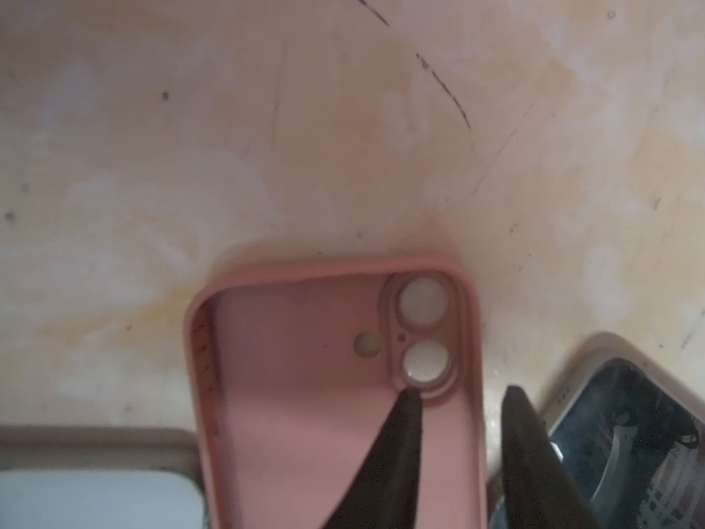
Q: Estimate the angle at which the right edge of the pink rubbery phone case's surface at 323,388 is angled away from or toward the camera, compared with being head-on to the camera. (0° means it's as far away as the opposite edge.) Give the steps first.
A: Normal (right, down, forward): x=-0.11, y=0.27, z=-0.96
Result: 10 degrees toward.
